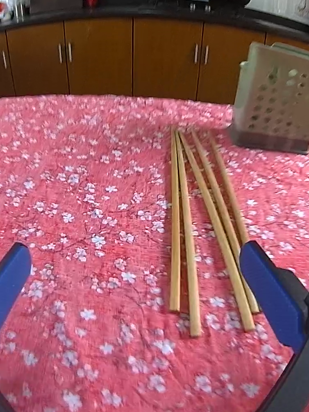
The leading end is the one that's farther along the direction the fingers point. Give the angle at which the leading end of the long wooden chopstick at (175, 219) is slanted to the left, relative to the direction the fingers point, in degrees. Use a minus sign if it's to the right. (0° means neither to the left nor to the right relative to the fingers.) -7
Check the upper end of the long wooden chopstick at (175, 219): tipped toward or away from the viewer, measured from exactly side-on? away from the viewer
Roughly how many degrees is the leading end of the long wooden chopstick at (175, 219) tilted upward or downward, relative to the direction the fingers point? 23 degrees upward
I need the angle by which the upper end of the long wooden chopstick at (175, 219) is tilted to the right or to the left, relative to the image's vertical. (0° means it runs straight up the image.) 1 degree to the left
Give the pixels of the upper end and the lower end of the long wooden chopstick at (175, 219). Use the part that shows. (173, 126) and (174, 311)
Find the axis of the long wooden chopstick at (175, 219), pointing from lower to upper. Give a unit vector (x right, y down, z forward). (0.05, -0.71, 0.71)
